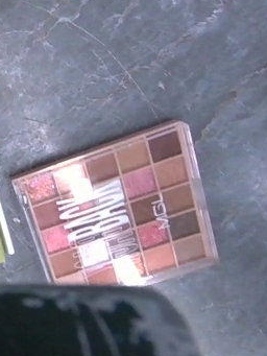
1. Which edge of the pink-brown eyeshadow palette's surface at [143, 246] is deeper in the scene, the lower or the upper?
Lower
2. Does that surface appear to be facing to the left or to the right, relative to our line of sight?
Right
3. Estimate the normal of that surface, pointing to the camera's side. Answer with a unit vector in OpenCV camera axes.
(0.45, 0.38, -0.81)
